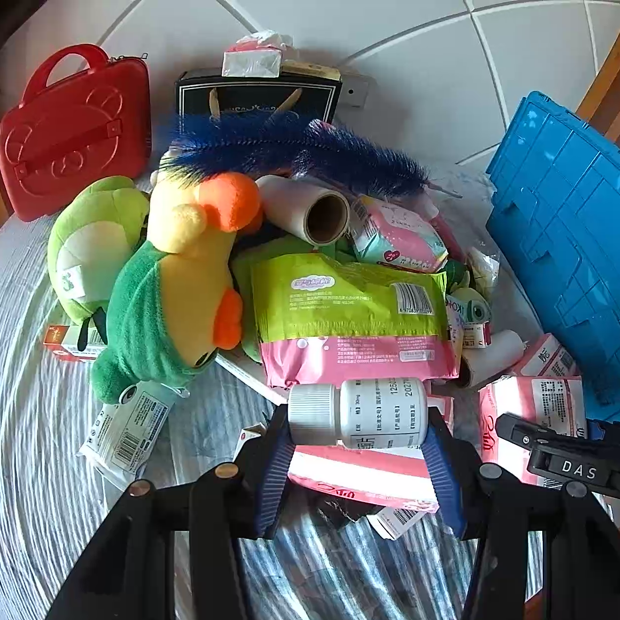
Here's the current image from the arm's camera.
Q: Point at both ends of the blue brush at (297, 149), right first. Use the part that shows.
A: (426, 184) and (165, 138)
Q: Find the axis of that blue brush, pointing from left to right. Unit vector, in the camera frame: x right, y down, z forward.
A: (0.72, -0.21, 0.66)
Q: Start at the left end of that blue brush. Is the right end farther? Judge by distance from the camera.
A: yes
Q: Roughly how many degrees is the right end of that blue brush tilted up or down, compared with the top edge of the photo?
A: down by 10°
